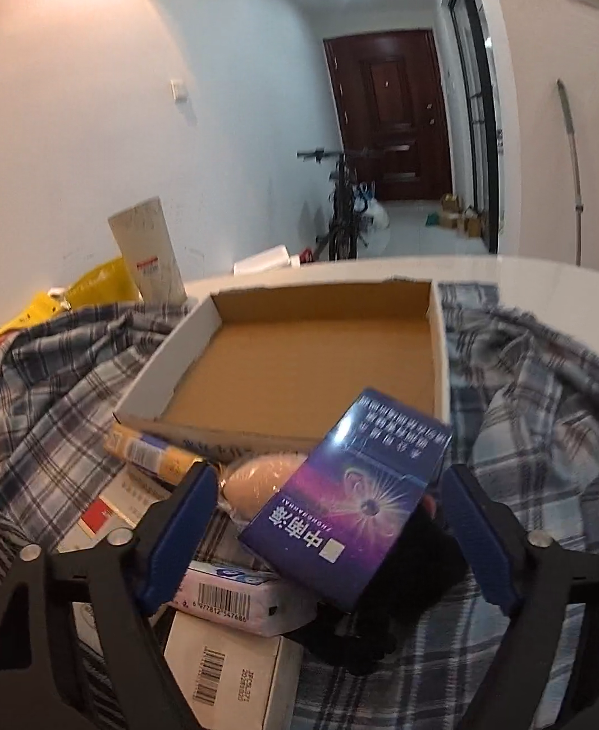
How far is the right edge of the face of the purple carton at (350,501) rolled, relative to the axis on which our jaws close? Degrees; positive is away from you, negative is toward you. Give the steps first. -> Normal (right, down, forward): [-0.03, -0.70, -0.71]
Line between the fingertips: [1.00, 0.00, -0.07]
Result: 1
